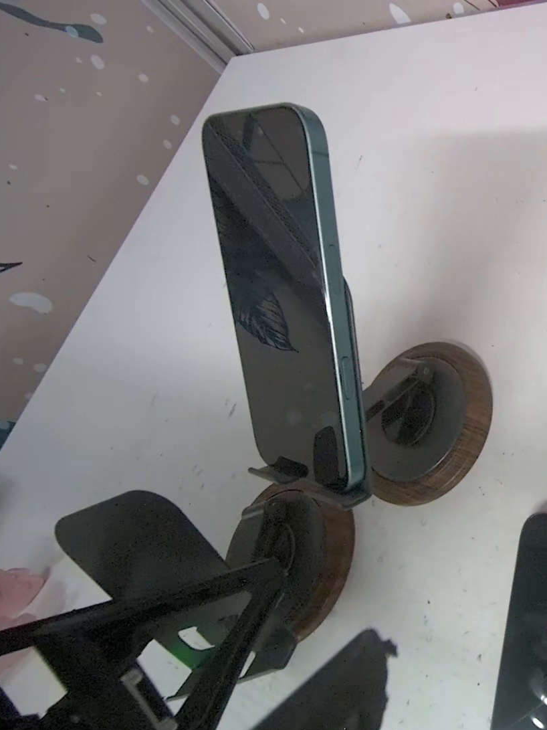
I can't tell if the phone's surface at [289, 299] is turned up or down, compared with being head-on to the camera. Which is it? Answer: down
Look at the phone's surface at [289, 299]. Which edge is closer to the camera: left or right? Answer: right
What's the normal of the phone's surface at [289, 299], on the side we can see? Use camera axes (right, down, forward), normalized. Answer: x=-0.86, y=0.20, z=-0.46
